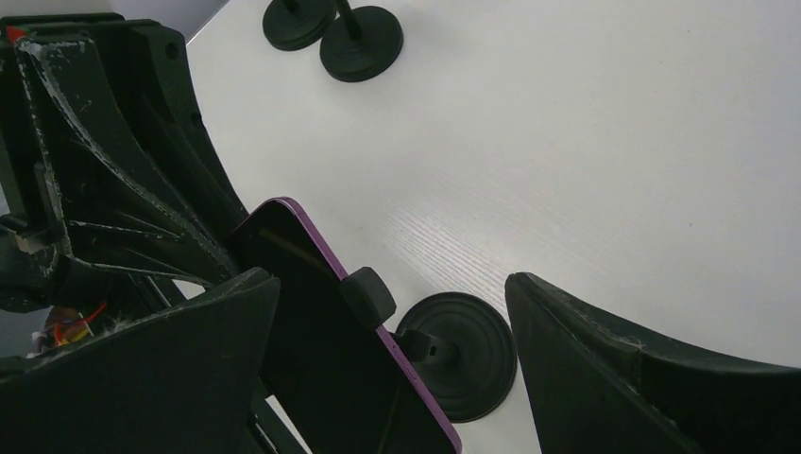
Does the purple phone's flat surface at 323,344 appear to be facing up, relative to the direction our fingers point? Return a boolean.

true

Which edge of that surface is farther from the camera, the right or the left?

left

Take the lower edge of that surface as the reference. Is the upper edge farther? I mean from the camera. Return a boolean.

false

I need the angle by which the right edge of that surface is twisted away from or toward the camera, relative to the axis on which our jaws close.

toward by 15 degrees

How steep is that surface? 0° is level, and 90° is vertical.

28 degrees

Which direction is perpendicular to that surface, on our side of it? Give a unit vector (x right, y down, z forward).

[-0.25, 0.15, -0.96]

